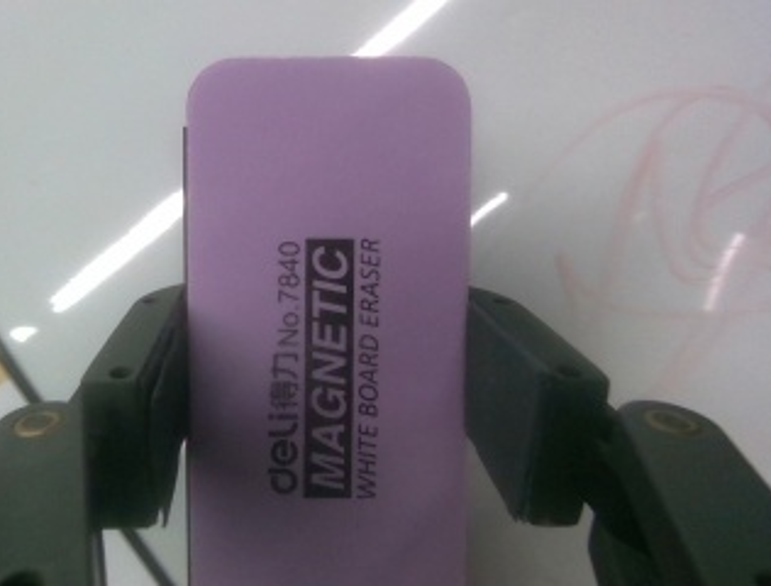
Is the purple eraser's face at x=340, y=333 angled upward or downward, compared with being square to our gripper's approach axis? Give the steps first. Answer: Normal (right, down, forward): (0.20, 0.01, -0.98)
Fingers: (-0.20, -0.30, 0.93)
Result: upward
